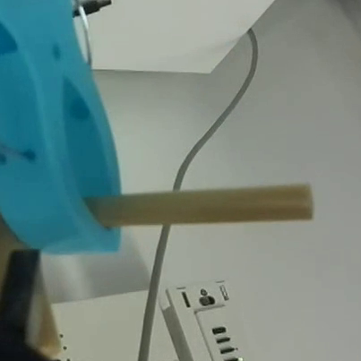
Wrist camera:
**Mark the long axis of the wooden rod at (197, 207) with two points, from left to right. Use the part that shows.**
(87, 213) and (312, 200)

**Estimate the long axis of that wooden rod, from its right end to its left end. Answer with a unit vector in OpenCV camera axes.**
[-0.87, 0.07, 0.49]

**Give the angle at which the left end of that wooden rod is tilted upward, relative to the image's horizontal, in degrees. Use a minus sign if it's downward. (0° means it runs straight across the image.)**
-3

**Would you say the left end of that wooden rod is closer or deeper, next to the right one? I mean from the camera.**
deeper

